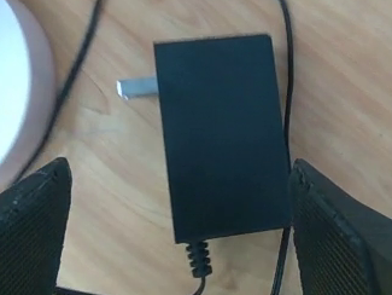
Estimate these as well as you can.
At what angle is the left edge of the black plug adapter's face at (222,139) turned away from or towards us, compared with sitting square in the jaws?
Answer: towards by 2°
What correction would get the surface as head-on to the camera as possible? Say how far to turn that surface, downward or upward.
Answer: turn it down by 1°
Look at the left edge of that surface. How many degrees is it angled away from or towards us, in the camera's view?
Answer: towards by 5°
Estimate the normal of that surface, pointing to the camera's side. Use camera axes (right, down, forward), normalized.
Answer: x=0.03, y=0.00, z=-1.00
